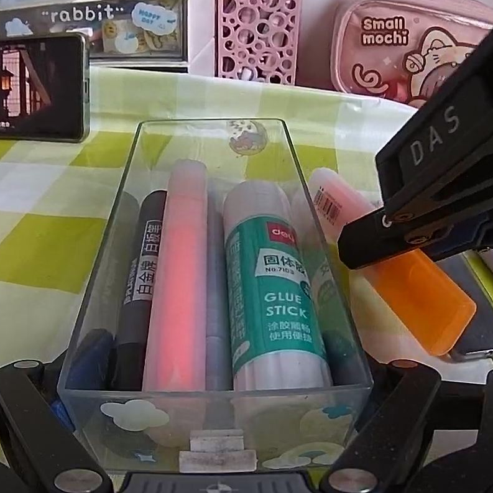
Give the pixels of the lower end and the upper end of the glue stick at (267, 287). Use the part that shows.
(285, 394) and (248, 180)
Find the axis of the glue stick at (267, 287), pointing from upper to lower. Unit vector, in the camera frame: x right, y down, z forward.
[0.08, 0.60, -0.80]
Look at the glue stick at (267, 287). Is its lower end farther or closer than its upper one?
closer
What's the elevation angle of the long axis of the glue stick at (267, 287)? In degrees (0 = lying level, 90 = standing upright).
0 degrees
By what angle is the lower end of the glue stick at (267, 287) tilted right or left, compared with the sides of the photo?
right by 10 degrees
